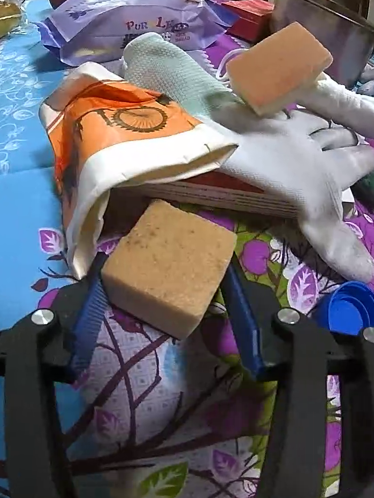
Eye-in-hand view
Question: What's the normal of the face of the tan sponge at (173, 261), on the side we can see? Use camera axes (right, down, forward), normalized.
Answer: [0.17, -0.44, -0.88]

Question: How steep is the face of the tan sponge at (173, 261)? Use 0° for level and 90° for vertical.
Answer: 2 deg

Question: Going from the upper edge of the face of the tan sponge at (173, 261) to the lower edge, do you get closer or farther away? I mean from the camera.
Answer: Closer

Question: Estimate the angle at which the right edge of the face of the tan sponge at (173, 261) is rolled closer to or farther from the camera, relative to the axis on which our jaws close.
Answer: 6 deg farther

